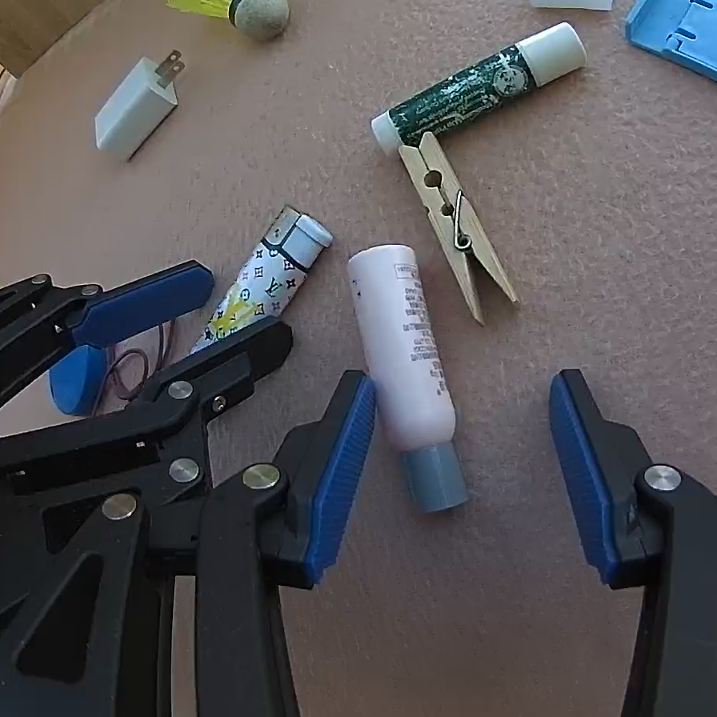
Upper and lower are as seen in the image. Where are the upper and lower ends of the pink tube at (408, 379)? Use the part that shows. (376, 245) and (444, 511)
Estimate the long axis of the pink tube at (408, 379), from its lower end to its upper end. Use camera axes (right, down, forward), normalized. (-0.22, -0.97, 0.07)
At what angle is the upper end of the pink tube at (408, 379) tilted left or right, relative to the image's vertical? 14 deg left.
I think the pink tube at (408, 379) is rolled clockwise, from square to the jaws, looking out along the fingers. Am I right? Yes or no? No.
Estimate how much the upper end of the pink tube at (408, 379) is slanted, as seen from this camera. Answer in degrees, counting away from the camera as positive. 0
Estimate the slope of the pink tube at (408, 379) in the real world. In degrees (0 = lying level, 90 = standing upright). 7 deg.
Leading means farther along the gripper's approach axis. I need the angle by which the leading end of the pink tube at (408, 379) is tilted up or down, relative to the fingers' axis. 62 deg up.
